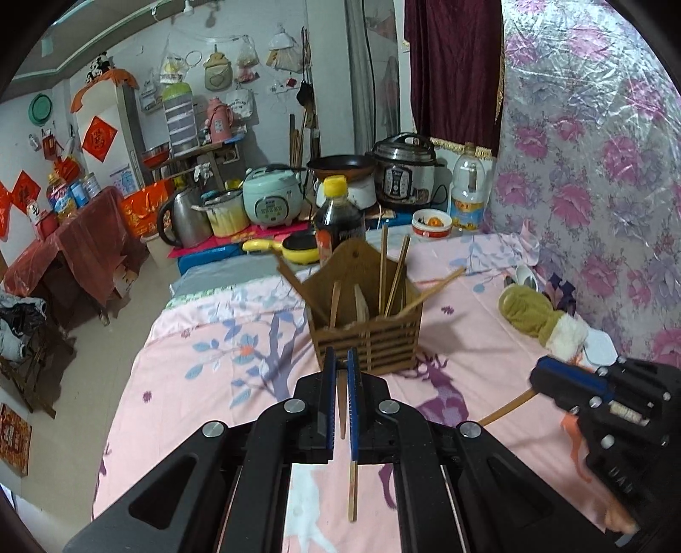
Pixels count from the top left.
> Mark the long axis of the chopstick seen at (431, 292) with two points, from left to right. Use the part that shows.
(396, 316) and (465, 267)
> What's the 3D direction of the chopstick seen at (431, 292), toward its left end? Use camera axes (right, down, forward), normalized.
(-0.46, 0.51, 0.73)
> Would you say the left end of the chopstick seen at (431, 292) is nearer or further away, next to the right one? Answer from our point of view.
Further away
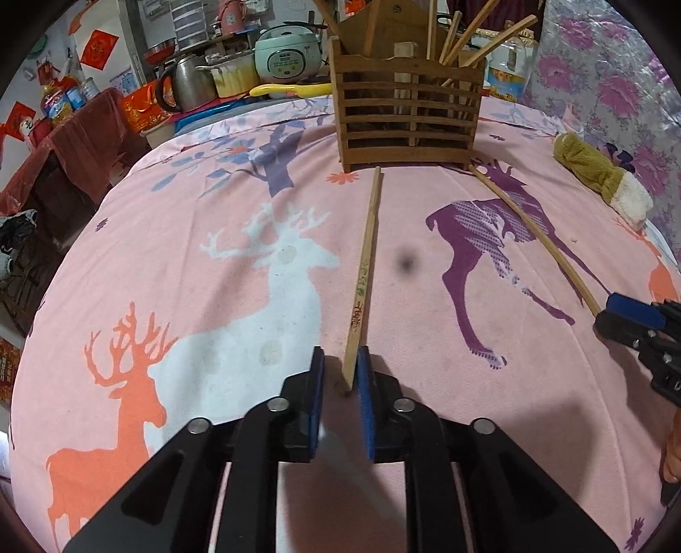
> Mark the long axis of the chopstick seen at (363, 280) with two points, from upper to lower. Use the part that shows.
(378, 166) and (344, 394)
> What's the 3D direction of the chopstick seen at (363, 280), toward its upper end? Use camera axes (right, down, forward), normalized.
(0.17, -0.77, 0.61)
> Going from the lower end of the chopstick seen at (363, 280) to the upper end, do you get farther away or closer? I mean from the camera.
Farther away
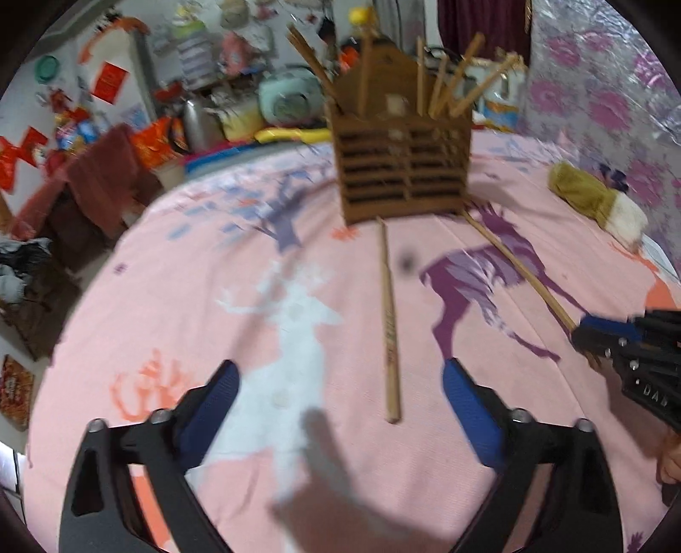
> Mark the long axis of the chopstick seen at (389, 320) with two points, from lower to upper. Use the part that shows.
(393, 423) and (380, 217)
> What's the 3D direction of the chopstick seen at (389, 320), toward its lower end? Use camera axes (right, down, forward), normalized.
(-0.07, 0.69, -0.72)
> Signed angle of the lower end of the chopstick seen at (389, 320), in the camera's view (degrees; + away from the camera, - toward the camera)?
-44
